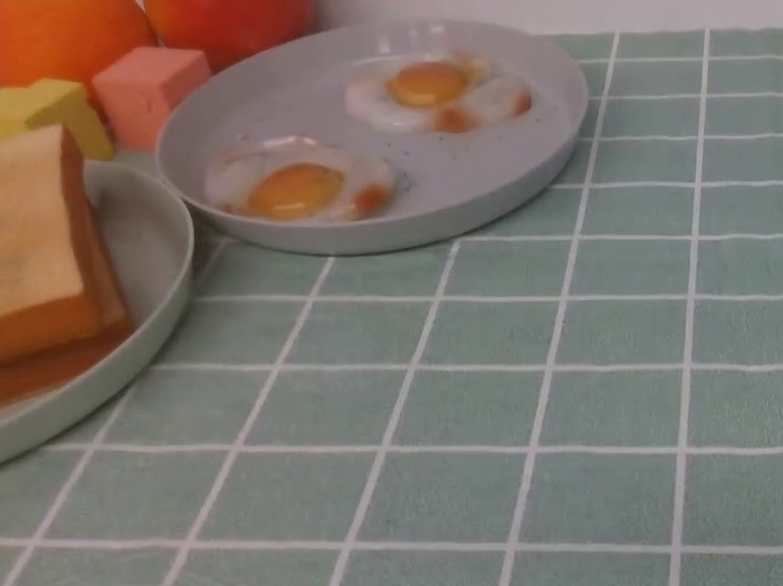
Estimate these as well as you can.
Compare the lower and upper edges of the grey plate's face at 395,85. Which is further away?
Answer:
the upper edge
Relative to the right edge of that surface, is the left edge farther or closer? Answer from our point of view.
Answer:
farther
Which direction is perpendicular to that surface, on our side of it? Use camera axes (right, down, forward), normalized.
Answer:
(-0.18, -0.77, -0.61)
